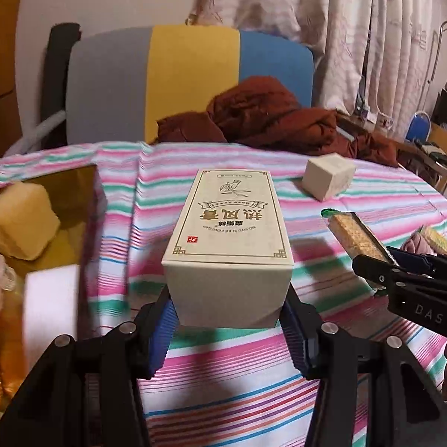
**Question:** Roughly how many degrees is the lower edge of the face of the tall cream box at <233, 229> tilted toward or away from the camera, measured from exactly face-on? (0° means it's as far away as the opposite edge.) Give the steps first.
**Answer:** Normal (right, down, forward): x=-0.01, y=-0.81, z=-0.58
Result: Toward the camera by 53 degrees.

